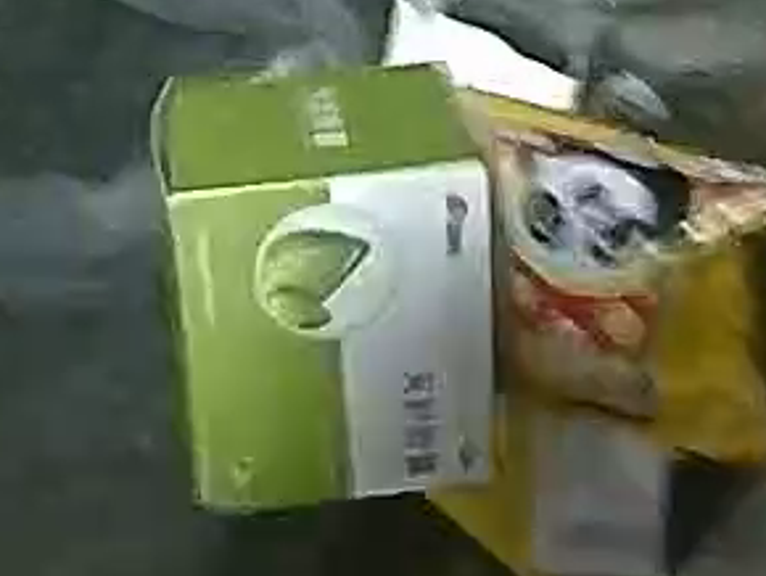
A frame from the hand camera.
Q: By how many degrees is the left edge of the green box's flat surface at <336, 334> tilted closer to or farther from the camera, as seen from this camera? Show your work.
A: Normal (right, down, forward): (0.05, 0.29, -0.96)
Result: 1° closer
